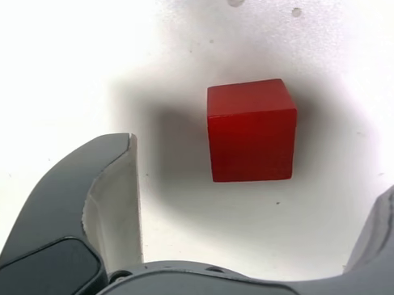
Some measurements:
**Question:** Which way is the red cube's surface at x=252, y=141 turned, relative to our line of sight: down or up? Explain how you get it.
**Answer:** Normal (right, down, forward): x=-0.02, y=0.53, z=-0.85
Result: Down.

